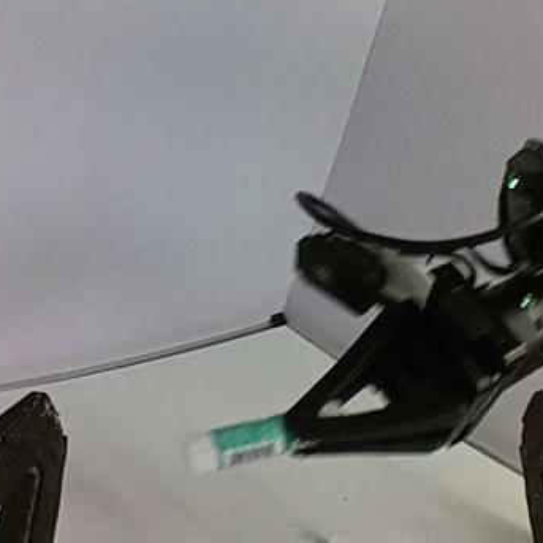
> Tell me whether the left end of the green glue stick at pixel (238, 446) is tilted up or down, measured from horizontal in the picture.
Down
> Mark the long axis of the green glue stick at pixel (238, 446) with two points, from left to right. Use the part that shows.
(184, 459) and (290, 432)
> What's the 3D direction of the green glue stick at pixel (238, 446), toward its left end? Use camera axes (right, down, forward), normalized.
[-0.96, 0.25, -0.14]
